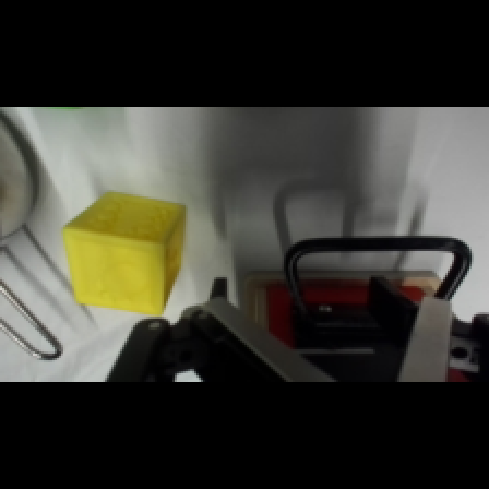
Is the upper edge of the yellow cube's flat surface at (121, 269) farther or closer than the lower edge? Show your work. Normal (right, down, forward): x=0.00, y=0.50, z=-0.86
Result: closer
